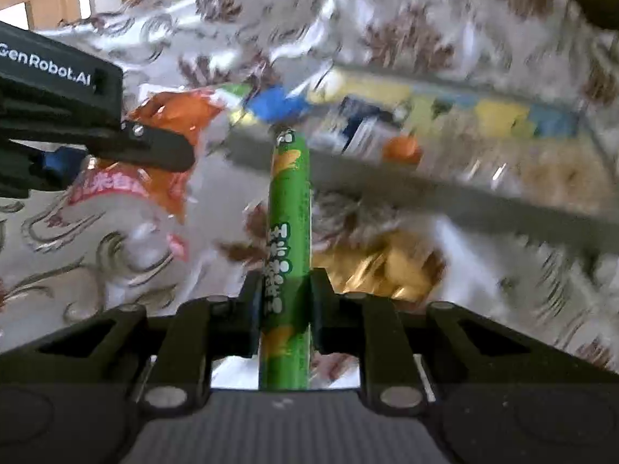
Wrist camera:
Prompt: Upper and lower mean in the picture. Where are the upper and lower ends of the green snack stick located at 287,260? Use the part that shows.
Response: 292,130 and 283,390

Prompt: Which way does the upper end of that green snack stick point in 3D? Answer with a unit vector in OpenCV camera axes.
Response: [0.00, -0.82, 0.57]

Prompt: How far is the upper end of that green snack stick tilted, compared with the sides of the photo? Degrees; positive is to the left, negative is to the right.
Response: -2

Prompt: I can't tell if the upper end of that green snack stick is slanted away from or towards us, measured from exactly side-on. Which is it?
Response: Away

